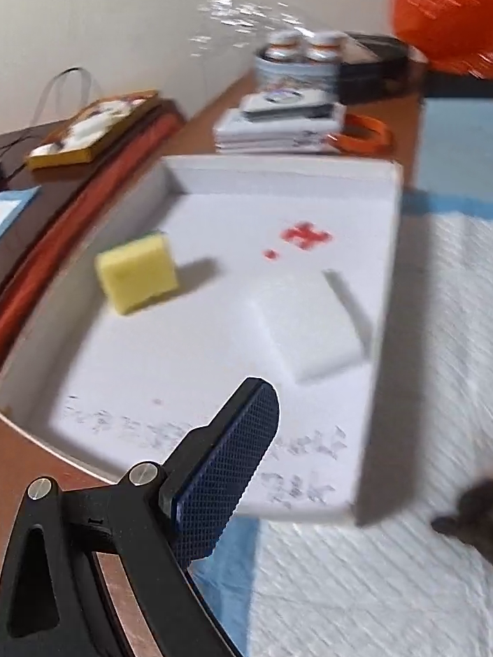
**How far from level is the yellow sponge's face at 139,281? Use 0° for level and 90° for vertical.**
79°

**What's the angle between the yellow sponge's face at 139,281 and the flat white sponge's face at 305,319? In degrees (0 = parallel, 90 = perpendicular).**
78°

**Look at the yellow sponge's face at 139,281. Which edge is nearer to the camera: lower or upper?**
upper

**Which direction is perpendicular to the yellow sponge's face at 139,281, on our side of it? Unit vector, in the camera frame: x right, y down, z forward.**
(0.19, 0.55, -0.81)

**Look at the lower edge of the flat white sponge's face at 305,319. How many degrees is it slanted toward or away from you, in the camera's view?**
toward by 41°

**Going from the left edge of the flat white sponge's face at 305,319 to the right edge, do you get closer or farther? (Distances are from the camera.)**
closer

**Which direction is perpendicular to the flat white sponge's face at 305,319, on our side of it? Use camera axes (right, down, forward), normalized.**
(-0.24, -0.63, -0.74)

